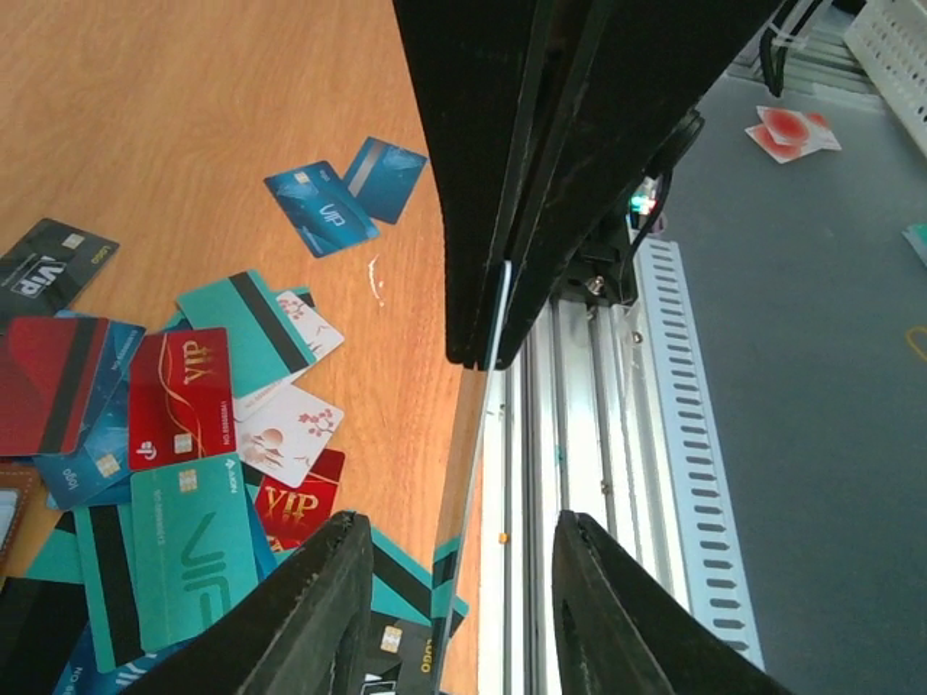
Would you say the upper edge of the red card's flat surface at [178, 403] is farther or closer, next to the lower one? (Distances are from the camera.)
Farther.
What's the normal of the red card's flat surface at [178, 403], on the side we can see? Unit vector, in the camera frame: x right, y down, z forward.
x=0.19, y=-0.54, z=-0.82
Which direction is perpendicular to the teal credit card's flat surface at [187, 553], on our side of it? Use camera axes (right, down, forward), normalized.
x=0.21, y=-0.43, z=-0.88
